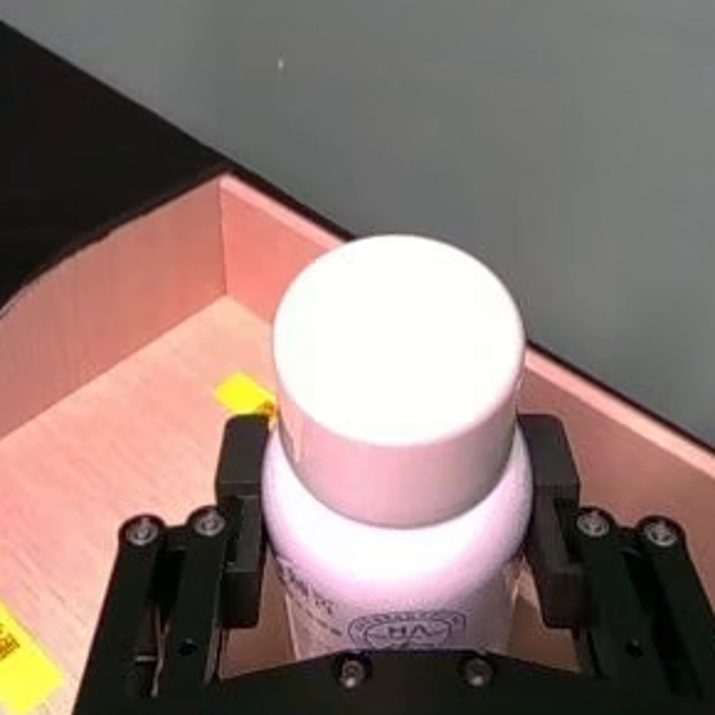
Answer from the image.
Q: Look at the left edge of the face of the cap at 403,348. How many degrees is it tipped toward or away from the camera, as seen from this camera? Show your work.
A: Normal (right, down, forward): [-0.07, -0.60, -0.79]
Result: away by 3 degrees
